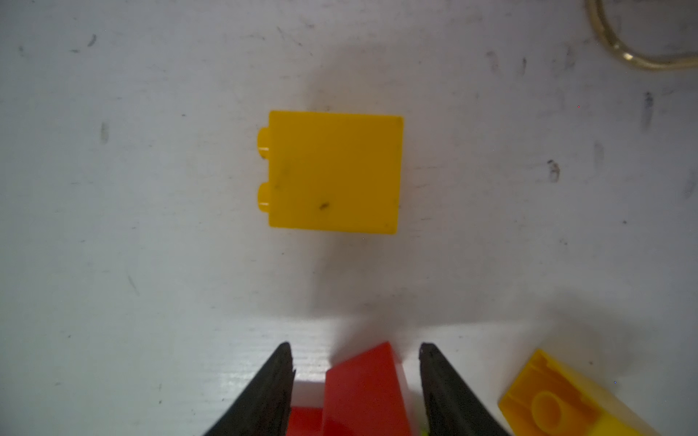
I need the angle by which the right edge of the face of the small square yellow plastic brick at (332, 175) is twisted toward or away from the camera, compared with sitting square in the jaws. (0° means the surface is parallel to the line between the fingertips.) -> toward by 2°
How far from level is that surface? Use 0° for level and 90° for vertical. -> 0°
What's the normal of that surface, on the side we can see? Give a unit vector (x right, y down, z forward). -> x=-0.04, y=0.14, z=-0.99
